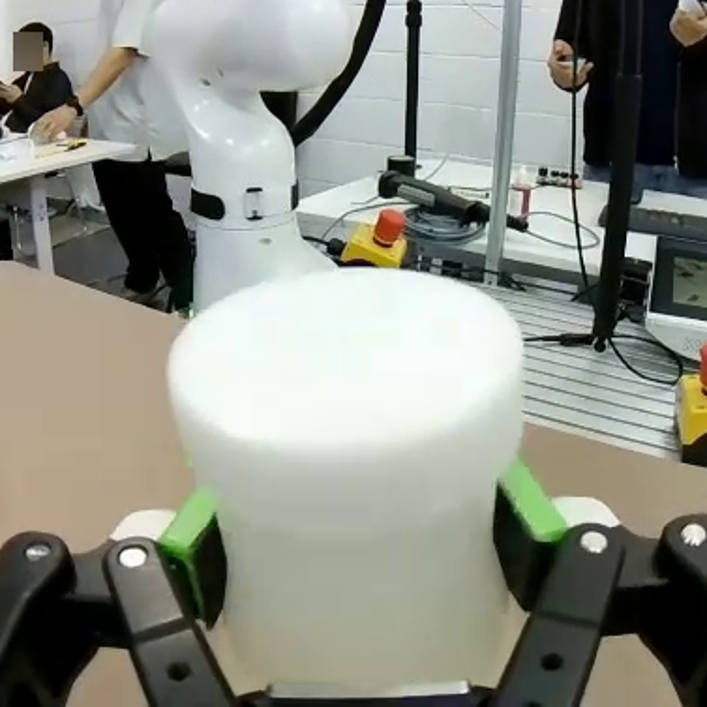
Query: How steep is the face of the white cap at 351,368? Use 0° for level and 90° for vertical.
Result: 6 degrees
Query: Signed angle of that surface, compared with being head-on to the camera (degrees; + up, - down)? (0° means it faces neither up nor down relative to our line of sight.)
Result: 58
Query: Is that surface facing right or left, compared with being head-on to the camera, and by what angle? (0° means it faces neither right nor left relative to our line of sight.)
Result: 7 degrees left
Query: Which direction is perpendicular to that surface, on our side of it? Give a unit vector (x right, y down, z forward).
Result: (-0.07, -0.86, -0.51)
